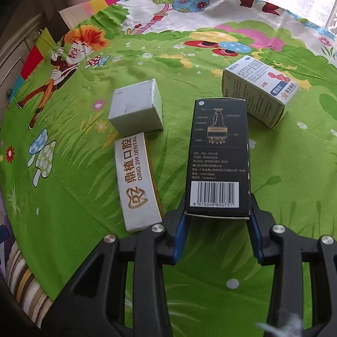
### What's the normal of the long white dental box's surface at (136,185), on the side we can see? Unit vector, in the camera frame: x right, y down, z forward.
[-0.21, -0.34, -0.92]

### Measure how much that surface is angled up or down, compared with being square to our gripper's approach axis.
up by 40°

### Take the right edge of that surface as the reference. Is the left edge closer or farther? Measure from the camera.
farther

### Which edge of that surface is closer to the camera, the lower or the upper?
lower

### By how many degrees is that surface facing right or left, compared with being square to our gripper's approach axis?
right by 5°

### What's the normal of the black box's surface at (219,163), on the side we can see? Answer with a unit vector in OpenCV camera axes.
[-0.26, -0.32, -0.91]

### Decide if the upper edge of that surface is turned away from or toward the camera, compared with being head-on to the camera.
away

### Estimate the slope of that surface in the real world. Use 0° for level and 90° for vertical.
3°

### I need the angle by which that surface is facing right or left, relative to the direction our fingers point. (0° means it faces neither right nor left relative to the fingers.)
right by 1°

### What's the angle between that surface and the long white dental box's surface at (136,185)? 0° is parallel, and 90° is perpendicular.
3°

